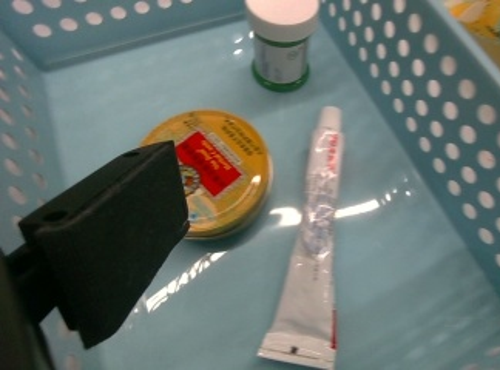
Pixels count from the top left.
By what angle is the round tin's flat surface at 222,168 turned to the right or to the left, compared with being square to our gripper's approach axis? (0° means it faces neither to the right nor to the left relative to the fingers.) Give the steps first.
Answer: Normal (right, down, forward): (-0.13, -0.38, -0.92)
Fingers: (0.21, -0.30, 0.93)
Result: right by 6°
